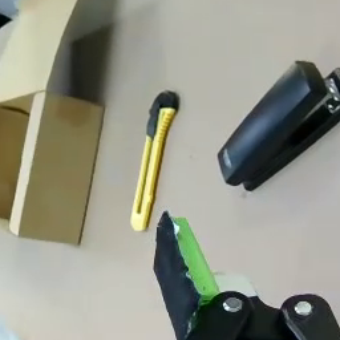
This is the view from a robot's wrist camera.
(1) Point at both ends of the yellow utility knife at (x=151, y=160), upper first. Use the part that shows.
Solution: (x=164, y=90) and (x=137, y=231)
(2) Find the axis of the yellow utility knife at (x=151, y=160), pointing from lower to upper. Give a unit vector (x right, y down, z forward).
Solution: (0.18, -0.98, -0.04)
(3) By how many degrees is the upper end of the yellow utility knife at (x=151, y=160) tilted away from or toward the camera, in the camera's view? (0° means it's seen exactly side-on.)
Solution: Toward by 2 degrees
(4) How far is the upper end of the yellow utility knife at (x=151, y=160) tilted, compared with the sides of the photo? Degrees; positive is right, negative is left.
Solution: 11
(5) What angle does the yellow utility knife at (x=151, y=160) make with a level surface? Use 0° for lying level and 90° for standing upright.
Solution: 3 degrees
